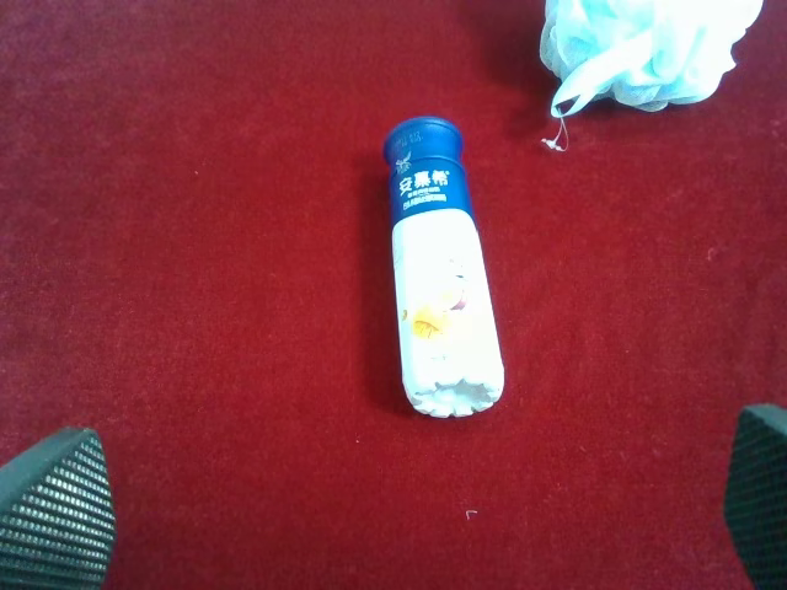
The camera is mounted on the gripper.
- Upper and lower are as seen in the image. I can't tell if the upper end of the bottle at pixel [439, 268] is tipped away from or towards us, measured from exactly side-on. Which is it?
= Away from us.
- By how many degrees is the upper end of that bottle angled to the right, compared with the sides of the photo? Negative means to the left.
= -9
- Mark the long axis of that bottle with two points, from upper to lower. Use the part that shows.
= [416, 117] and [461, 416]
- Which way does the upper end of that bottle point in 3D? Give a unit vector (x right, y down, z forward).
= x=-0.09, y=-0.84, z=0.54
